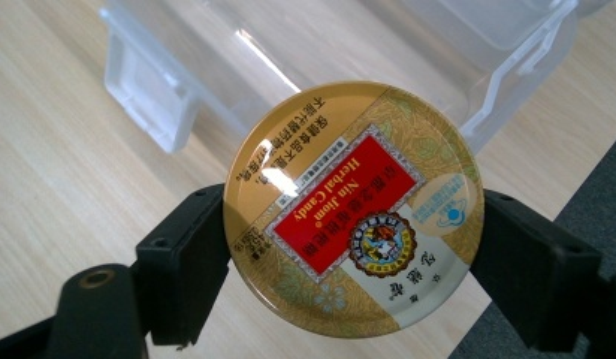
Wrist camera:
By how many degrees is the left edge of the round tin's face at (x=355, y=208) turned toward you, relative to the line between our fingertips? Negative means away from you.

-2

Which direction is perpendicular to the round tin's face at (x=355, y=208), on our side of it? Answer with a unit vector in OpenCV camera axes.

[-0.04, 0.01, -1.00]

